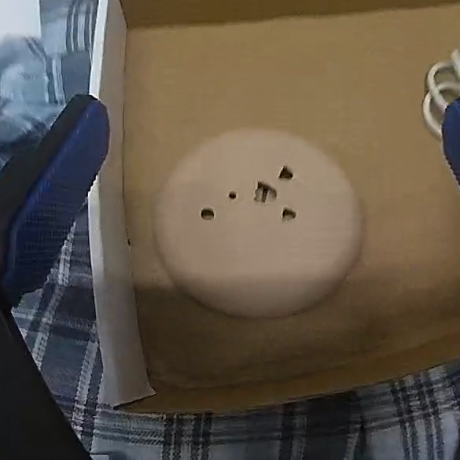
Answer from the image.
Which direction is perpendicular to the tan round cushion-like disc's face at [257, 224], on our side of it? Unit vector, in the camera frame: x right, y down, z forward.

(0.02, -0.24, -0.97)

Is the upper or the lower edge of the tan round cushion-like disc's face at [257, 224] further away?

upper

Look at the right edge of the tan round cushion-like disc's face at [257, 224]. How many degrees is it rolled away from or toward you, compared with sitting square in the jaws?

away by 5°

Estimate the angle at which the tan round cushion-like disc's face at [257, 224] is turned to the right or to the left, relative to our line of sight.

right by 4°

